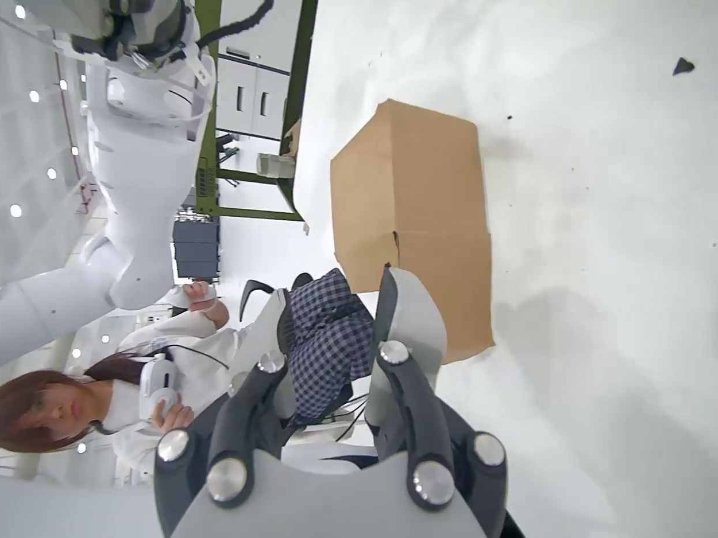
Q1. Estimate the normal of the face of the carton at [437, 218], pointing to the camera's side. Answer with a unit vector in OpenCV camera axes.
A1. x=0.47, y=-0.07, z=-0.88

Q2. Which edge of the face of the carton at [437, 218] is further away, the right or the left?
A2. The right edge.

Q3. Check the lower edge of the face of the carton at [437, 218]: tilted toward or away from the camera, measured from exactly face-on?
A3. Toward the camera.

